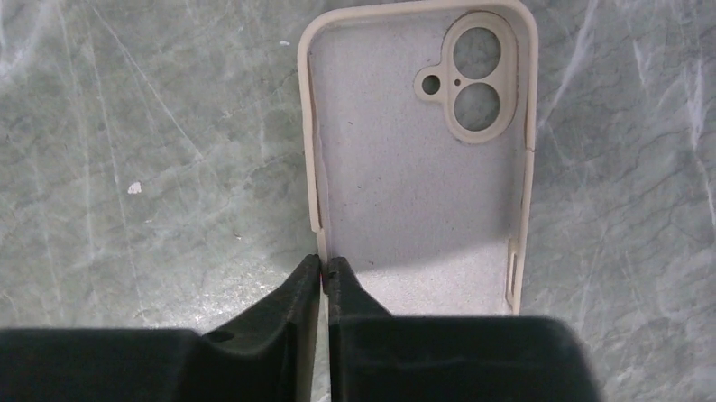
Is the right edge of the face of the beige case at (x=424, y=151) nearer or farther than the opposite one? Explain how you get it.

Normal (right, down, forward): (0.07, 0.27, -0.96)
Result: farther

